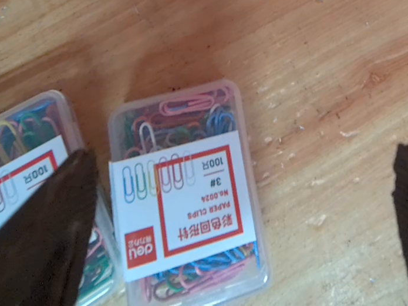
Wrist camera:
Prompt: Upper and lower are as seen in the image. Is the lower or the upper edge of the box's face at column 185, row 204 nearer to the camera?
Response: the upper edge

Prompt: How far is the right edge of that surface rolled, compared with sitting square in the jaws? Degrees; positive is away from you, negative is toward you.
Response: 8

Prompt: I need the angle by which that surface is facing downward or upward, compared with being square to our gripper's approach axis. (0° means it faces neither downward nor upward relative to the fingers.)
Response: upward by 45°

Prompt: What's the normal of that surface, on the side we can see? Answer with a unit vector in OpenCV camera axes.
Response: [0.03, 0.13, -0.99]

